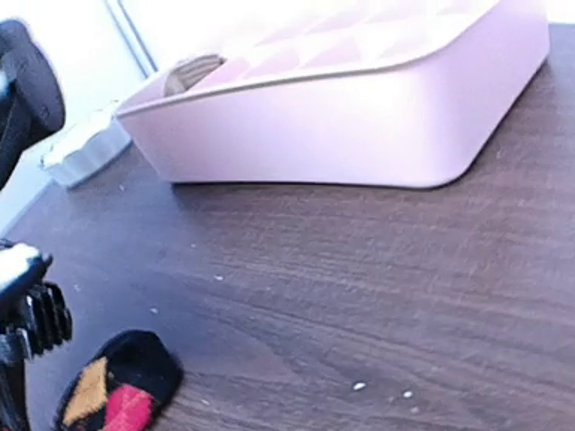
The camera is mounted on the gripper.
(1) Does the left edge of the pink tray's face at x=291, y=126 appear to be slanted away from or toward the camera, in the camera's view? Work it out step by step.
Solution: Normal (right, down, forward): x=-0.51, y=0.72, z=-0.48
Result: away
